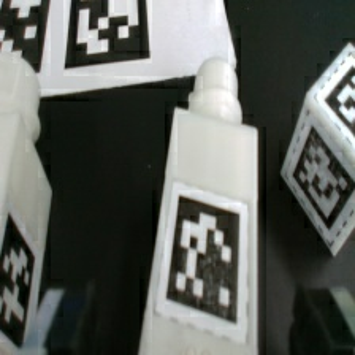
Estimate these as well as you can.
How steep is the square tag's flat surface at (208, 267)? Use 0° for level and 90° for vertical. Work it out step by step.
Normal (right, down, forward): [0.02, -0.58, -0.82]
Up: [0.02, -0.57, -0.82]
Result: 1°
